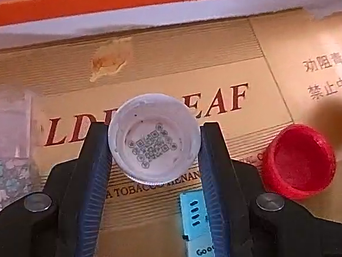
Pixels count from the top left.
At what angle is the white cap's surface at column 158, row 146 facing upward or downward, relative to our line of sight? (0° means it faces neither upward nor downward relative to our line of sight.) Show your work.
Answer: Normal (right, down, forward): [0.04, -0.36, -0.93]
Result: up by 18°
